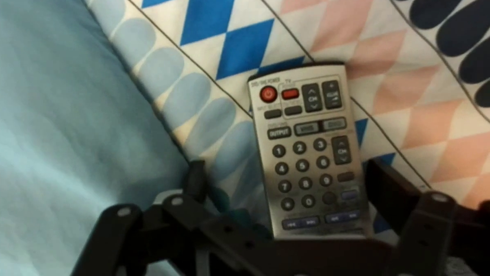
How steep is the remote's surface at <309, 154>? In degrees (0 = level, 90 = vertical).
7 degrees.
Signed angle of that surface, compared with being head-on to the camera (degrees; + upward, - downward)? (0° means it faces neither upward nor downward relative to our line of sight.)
-9
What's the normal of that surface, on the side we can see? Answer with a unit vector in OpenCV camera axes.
x=0.00, y=0.10, z=-1.00
